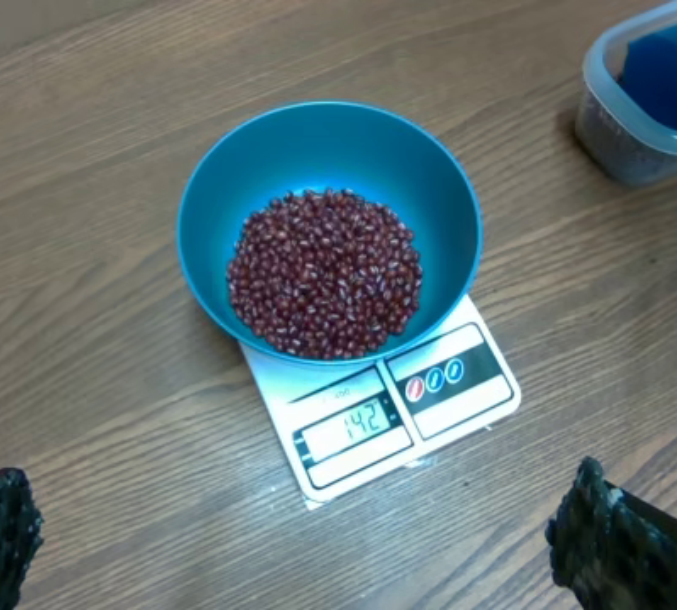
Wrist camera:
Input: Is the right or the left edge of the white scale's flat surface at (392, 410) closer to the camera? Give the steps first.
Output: Normal (right, down, forward): x=0.07, y=-0.31, z=-0.95
Result: the left edge
